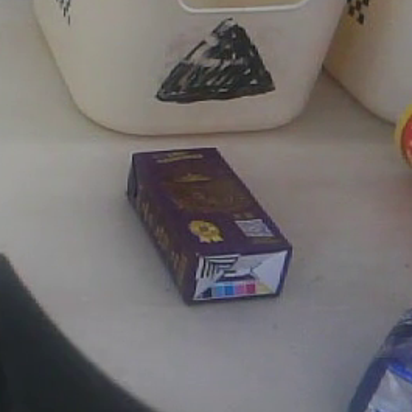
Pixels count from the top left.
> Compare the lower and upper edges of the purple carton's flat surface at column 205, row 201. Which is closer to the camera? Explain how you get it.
Normal (right, down, forward): (0.13, -0.82, -0.56)
Result: lower
